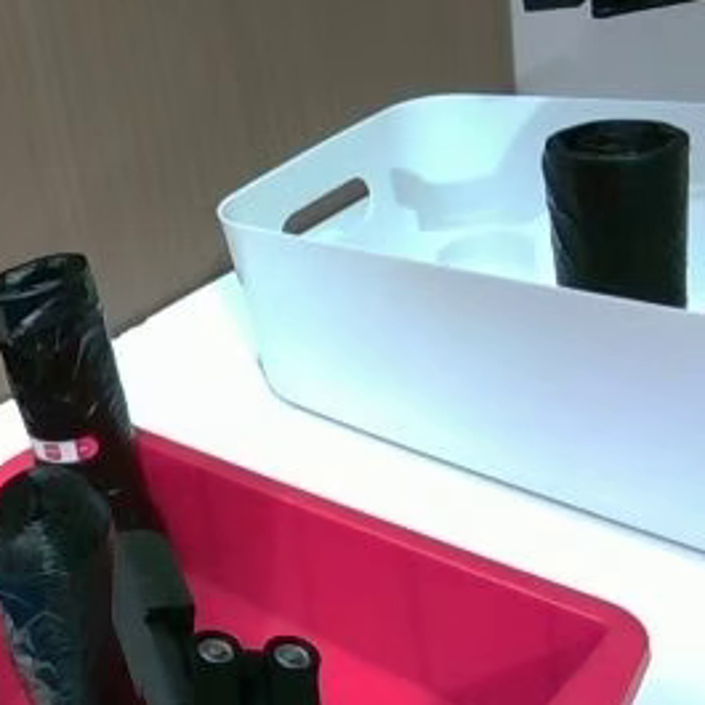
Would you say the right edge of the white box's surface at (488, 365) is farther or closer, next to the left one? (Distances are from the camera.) closer
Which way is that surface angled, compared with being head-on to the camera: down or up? down
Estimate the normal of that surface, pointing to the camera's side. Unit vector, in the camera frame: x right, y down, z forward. x=-0.60, y=0.53, z=-0.60
